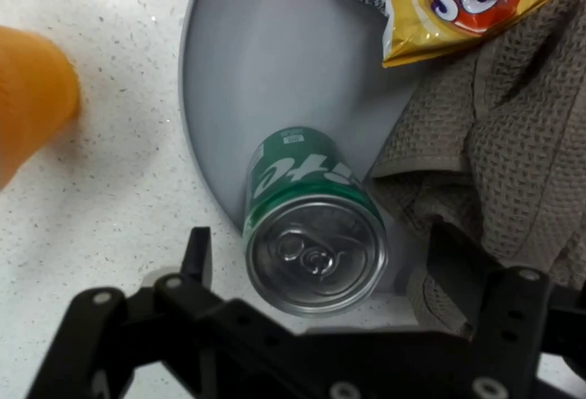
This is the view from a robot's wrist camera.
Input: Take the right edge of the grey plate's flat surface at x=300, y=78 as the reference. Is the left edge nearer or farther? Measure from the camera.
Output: Nearer
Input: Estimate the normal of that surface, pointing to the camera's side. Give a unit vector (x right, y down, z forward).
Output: (0.13, 0.39, -0.91)
